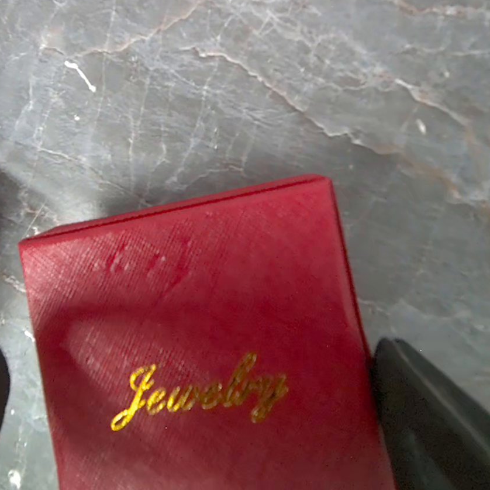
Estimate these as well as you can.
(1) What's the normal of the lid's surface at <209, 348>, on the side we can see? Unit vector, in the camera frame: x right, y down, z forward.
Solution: x=0.01, y=0.18, z=-0.98
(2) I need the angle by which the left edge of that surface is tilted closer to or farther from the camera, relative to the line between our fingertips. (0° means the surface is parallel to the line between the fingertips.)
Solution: Farther by 7 degrees
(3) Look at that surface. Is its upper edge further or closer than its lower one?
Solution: Closer
